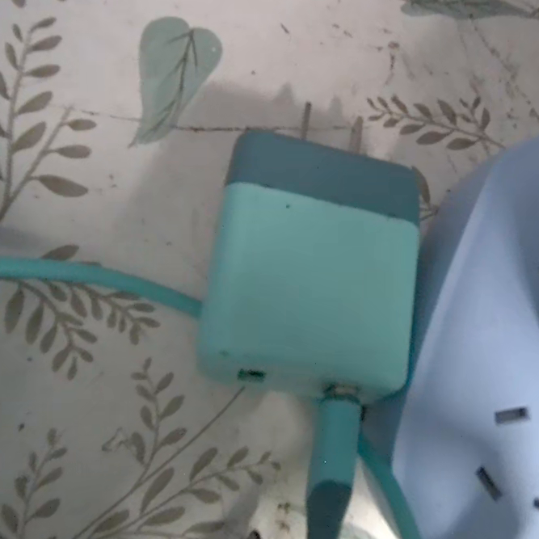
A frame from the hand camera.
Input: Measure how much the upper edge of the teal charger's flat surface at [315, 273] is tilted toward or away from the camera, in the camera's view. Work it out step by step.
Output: Normal (right, down, forward): (0.11, -0.17, -0.98)
Result: 10 deg away from the camera
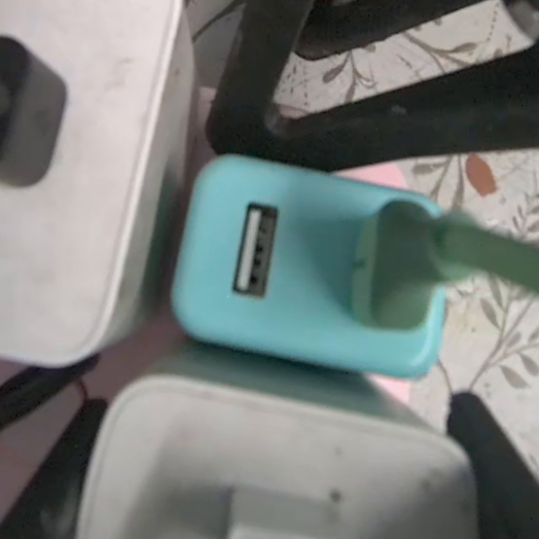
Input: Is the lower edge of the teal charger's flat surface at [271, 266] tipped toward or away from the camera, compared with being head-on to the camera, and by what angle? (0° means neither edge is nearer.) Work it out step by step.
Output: Normal (right, down, forward): (-0.02, -0.01, -1.00)
Result: 1 deg toward the camera
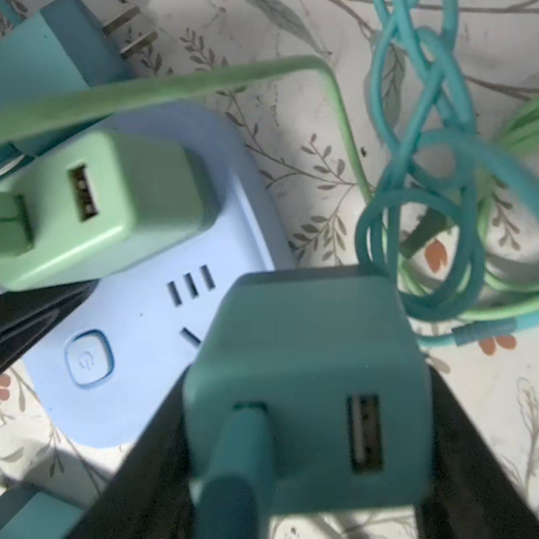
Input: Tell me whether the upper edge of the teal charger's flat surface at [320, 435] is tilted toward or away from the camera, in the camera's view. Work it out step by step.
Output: Normal (right, down, forward): (-0.12, 0.35, -0.93)
Result: Toward the camera
